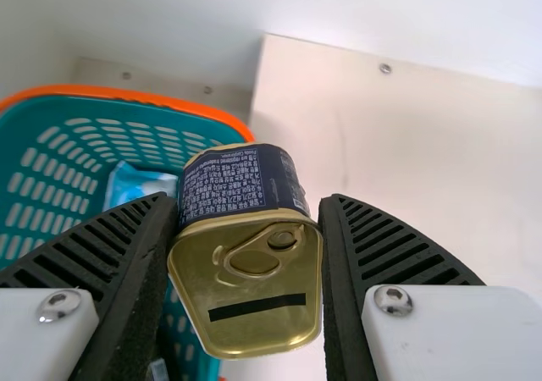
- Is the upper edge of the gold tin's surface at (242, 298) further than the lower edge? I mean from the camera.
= No
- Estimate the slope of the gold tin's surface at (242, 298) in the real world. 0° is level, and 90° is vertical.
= 41 degrees
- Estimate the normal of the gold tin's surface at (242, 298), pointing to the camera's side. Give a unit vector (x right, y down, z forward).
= x=0.09, y=0.48, z=-0.87
